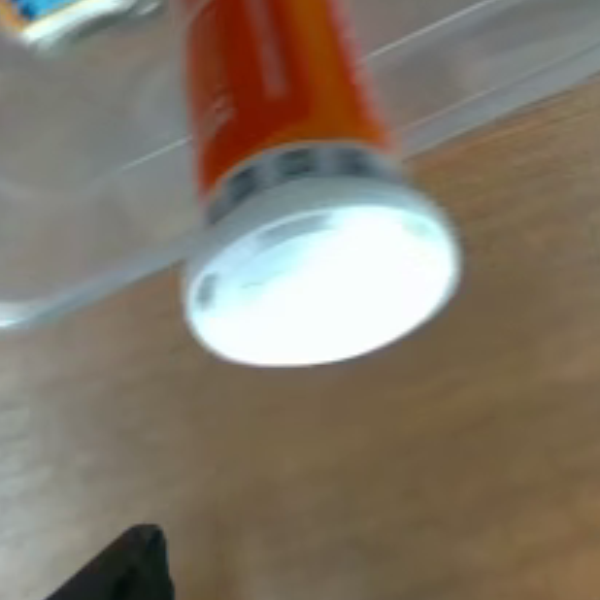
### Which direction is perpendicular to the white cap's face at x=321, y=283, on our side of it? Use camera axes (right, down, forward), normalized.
[0.07, 0.68, -0.73]

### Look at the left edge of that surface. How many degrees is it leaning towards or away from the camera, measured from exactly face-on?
towards the camera by 7 degrees

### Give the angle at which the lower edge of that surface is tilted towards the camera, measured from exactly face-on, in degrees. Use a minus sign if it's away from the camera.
-42

